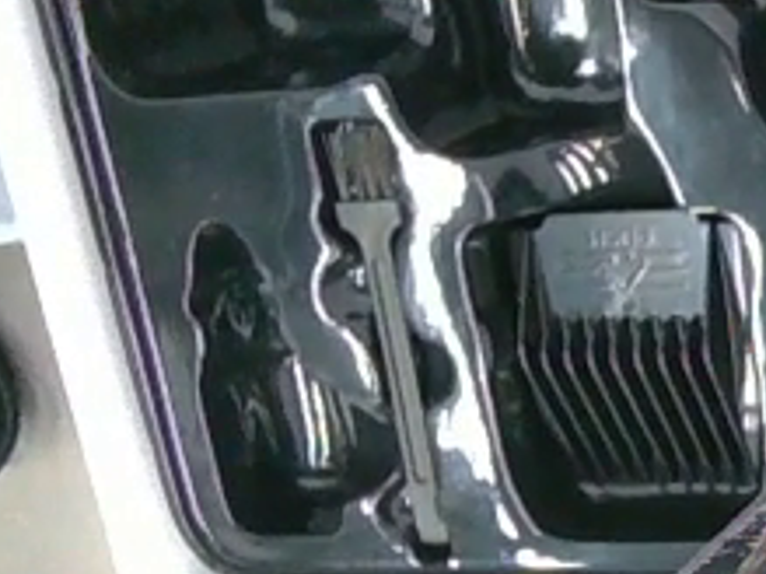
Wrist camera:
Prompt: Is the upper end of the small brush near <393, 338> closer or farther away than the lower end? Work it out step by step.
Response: Ends: upper <351, 123>; lower <436, 549>
Axis, lower to upper (right, down, forward): x=-0.17, y=-0.96, z=-0.20
Result: closer

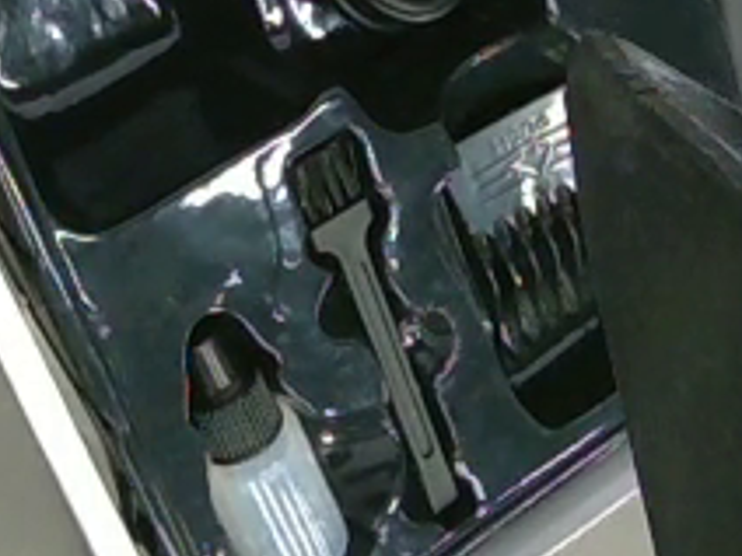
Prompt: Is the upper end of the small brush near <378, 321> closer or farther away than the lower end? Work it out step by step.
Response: Ends: upper <313, 146>; lower <449, 510>
Axis, lower to upper (right, down, forward): x=-0.29, y=-0.80, z=-0.52
Result: closer

